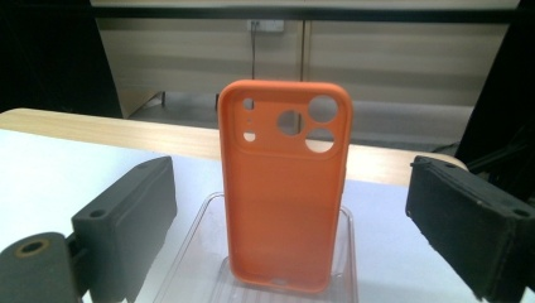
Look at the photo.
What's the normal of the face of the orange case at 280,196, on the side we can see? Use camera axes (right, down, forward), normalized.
[-0.17, 0.38, -0.91]
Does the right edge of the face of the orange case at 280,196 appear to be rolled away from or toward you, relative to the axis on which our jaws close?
toward
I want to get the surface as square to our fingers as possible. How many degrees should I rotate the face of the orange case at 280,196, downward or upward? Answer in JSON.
{"turn": "up", "degrees": 5}
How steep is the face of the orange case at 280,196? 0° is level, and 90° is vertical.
79 degrees
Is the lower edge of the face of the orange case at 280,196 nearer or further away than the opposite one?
further away
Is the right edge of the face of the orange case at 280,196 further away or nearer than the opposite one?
nearer
